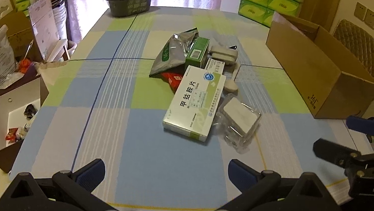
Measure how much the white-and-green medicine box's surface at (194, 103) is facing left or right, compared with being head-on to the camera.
3 degrees right
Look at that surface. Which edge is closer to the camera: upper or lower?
Lower
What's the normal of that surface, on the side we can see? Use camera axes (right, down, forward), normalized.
[0.02, -0.50, -0.87]
